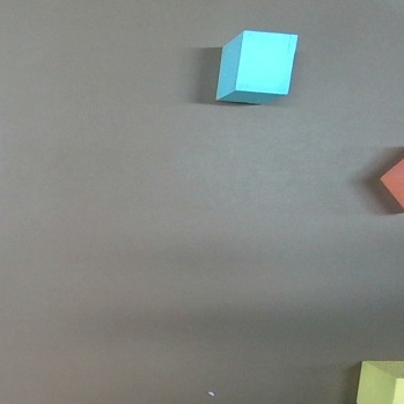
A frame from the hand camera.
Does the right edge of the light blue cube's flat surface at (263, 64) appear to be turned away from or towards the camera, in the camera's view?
away

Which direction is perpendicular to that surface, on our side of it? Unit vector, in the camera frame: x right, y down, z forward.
[0.30, 0.05, -0.95]

